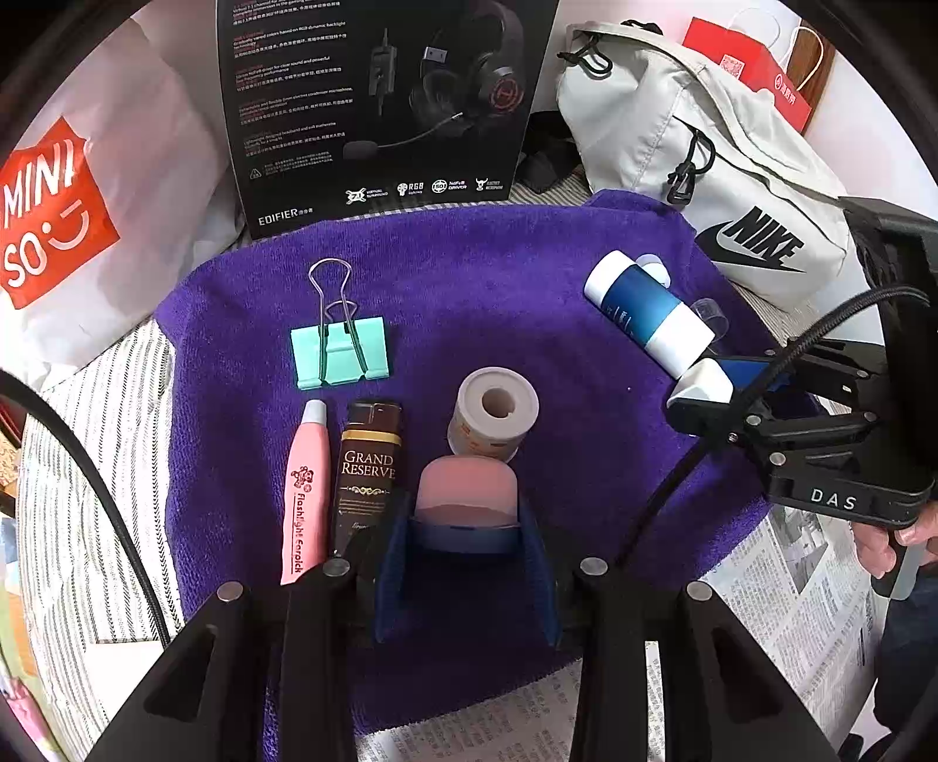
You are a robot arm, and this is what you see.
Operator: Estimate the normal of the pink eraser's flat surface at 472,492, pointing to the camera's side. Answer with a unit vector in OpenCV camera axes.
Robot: [0.01, -0.61, -0.79]
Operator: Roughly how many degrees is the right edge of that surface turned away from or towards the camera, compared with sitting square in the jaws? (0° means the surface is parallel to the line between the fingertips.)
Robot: 1° towards
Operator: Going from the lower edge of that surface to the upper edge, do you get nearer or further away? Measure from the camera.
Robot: further away
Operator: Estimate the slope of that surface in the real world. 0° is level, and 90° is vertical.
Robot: 10°
